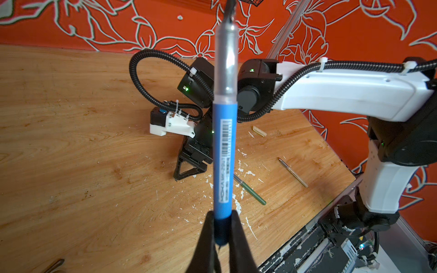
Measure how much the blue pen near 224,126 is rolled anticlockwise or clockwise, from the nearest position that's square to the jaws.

1° clockwise.

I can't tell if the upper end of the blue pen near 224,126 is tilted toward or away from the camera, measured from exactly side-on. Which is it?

Toward.

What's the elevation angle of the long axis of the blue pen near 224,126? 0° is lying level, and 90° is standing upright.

49°.

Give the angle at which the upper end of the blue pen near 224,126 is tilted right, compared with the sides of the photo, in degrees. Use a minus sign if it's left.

1

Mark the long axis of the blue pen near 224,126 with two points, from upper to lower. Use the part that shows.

227,0 and 222,245

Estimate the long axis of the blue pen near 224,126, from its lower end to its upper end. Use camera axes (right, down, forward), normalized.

(0.01, -0.96, -0.28)

